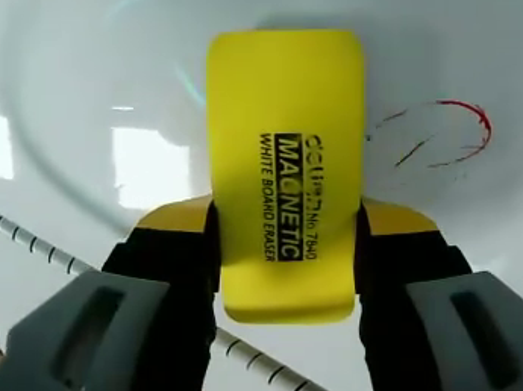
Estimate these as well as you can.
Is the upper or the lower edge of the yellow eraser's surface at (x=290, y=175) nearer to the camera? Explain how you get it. Normal (right, down, forward): [-0.07, 0.34, -0.94]
Result: upper
